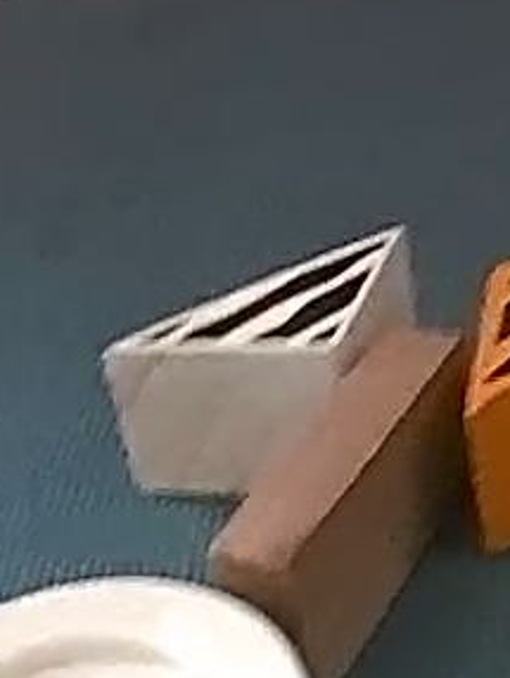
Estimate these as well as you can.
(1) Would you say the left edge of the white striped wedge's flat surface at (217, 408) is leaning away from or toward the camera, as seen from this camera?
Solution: Away
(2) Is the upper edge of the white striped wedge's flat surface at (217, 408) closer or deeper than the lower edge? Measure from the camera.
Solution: Closer
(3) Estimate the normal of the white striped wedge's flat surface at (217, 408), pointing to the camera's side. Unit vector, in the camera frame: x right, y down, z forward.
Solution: (-0.36, 0.52, -0.77)
